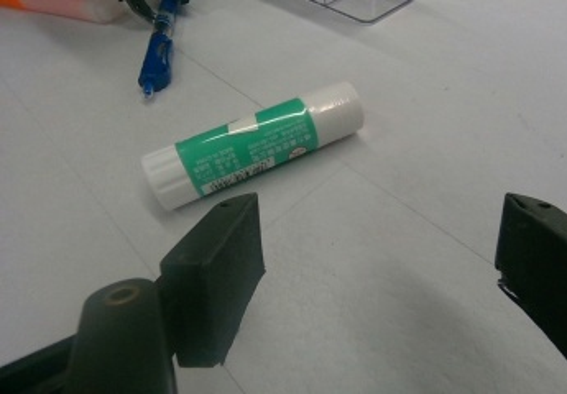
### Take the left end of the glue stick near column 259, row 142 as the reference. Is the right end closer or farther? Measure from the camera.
Farther.

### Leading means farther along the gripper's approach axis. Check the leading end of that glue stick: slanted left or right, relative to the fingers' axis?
Right.

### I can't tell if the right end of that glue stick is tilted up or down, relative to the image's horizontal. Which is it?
Up.

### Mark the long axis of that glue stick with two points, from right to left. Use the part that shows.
column 360, row 102 and column 148, row 187

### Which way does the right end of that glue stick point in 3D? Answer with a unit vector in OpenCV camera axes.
x=0.90, y=-0.42, z=0.14

